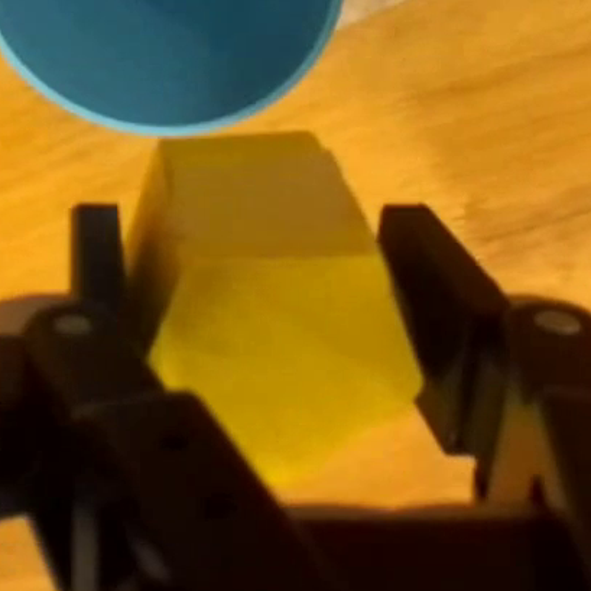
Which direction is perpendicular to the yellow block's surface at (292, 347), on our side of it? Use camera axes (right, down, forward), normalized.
[0.20, 0.47, -0.86]

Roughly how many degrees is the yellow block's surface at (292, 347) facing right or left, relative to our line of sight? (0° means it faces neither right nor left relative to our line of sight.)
right by 13 degrees

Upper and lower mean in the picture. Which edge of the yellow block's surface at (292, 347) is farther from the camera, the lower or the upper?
the lower edge

